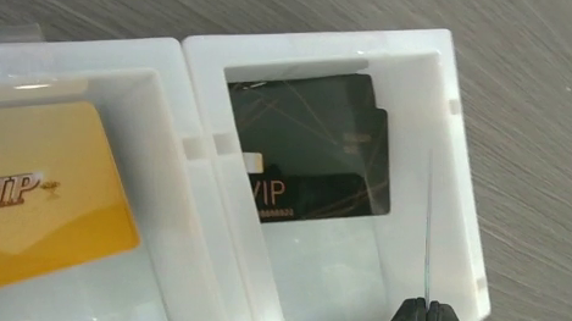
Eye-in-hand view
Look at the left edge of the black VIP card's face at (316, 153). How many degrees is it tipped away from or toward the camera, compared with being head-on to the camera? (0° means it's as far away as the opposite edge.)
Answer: toward the camera by 28°
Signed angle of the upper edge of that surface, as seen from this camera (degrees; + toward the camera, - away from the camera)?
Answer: -1
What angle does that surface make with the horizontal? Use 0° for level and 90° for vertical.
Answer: 3°
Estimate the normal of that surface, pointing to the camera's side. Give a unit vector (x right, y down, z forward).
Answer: [0.42, 0.00, -0.91]
